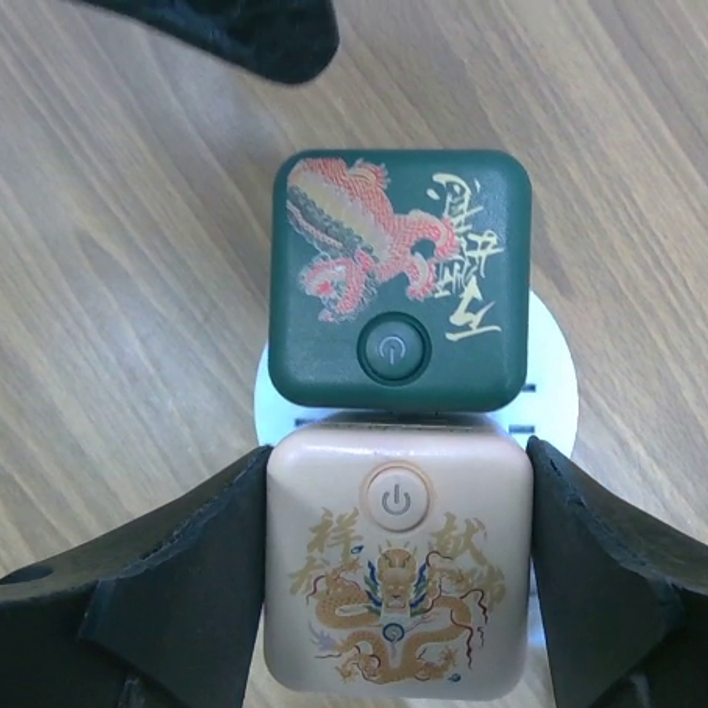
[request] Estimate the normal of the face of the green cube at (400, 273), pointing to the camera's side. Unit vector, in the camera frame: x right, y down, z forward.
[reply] [-0.14, -0.03, -0.99]
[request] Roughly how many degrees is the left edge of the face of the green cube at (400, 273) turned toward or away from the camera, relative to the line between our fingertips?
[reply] away by 1°
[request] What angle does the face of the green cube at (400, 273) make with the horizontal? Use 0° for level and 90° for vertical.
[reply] 5°
